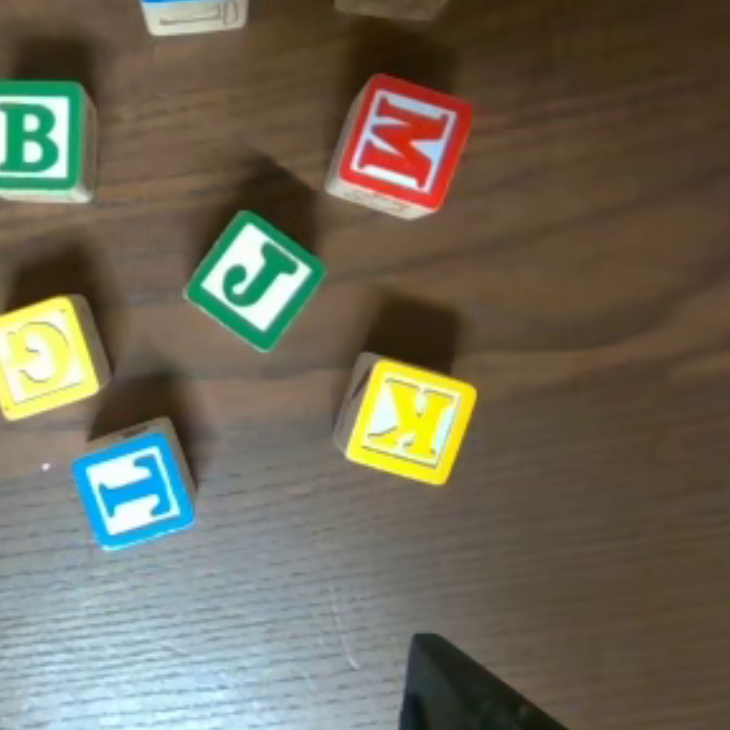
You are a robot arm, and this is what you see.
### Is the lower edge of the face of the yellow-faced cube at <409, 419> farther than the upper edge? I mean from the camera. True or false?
True

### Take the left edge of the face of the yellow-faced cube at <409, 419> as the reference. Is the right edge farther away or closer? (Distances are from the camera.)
Farther away

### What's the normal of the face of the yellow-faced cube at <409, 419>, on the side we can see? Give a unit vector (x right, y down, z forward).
(0.17, 0.09, -0.98)

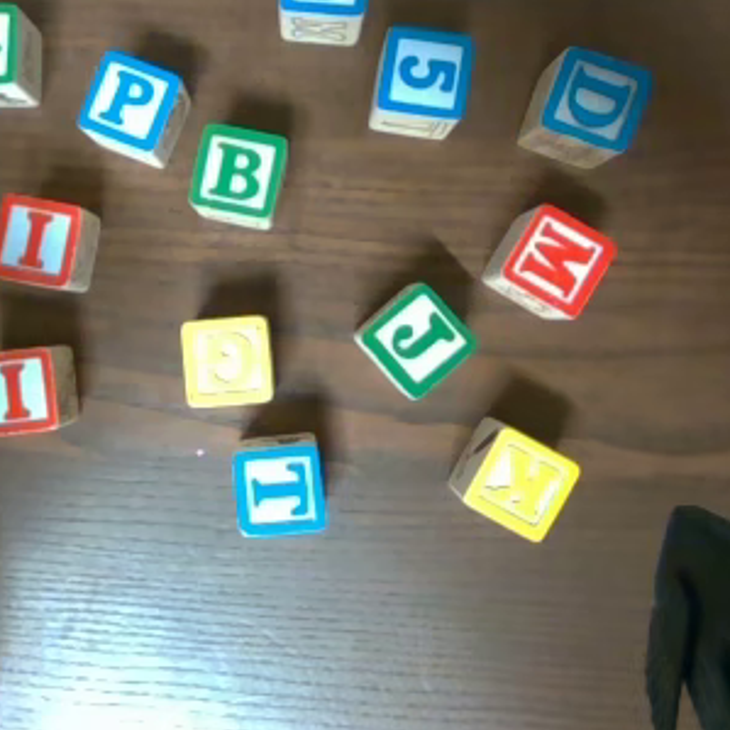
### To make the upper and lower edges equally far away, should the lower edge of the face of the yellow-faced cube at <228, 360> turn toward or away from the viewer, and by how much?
Turn it 4 degrees toward the viewer

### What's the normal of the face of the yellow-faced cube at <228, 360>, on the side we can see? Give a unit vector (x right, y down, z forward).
(0.08, 0.07, -0.99)

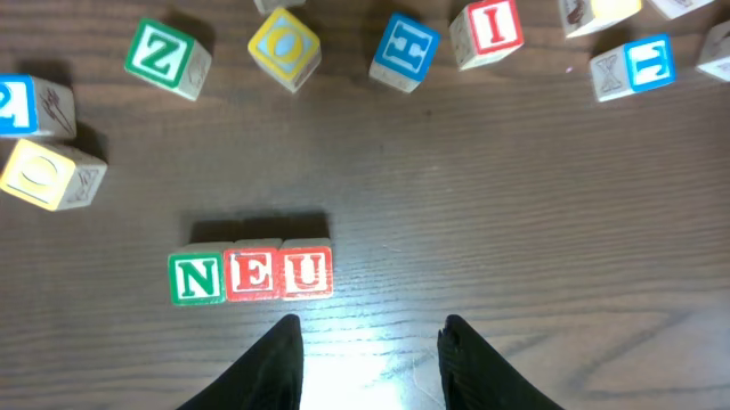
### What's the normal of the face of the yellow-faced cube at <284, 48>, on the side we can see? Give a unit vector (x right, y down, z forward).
(0.11, 0.10, -0.99)

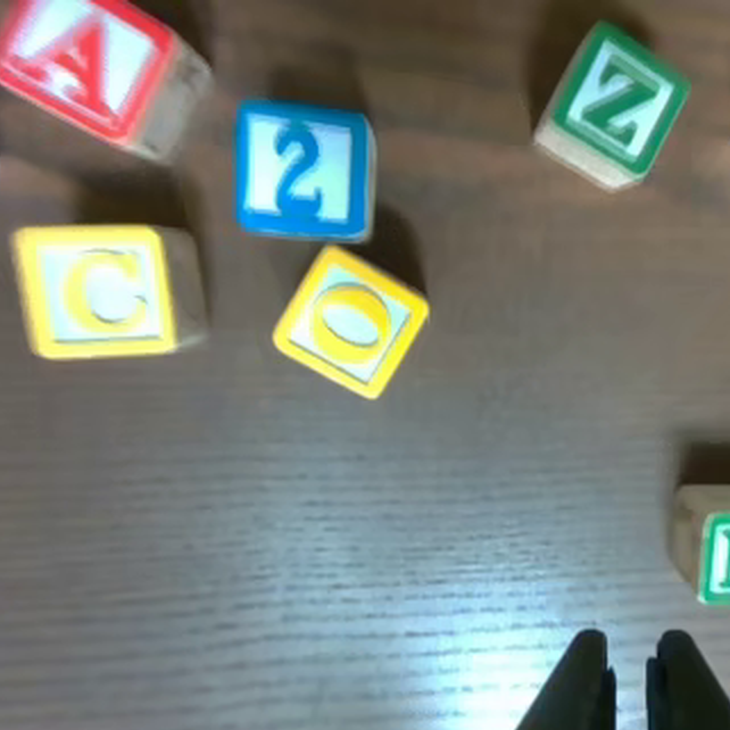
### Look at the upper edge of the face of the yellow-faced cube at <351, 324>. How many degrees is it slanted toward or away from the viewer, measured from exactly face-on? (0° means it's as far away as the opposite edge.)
5 degrees toward

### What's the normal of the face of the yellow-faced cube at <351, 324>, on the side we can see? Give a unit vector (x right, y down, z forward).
(-0.07, 0.14, -0.99)

